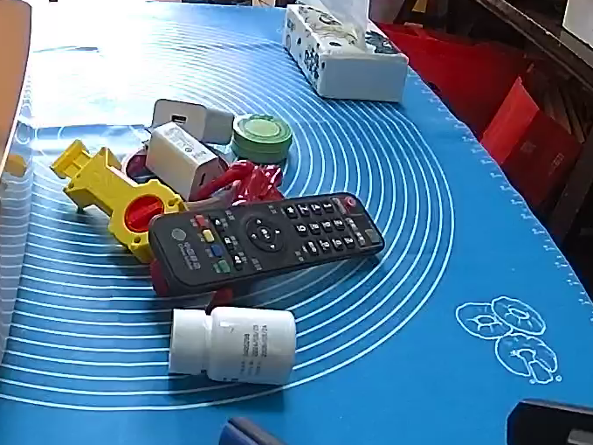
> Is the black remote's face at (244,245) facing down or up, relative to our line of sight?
up
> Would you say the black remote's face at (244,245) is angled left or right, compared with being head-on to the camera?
right
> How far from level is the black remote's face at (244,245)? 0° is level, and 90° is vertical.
20°
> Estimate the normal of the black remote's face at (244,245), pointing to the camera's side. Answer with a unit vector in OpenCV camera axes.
x=0.47, y=-0.60, z=-0.64
